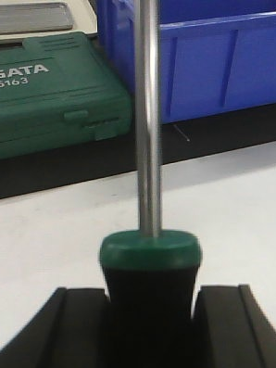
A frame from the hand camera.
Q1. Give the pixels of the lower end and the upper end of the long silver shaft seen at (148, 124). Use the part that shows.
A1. (150, 236) and (144, 0)

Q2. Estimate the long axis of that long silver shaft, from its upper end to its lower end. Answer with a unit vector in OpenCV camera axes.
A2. (0.02, 0.98, -0.19)

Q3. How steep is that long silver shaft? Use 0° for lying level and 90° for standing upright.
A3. 39 deg

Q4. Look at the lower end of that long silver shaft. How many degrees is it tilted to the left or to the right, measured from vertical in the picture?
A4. To the right by 1 deg

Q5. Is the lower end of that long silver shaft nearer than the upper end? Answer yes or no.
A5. Yes

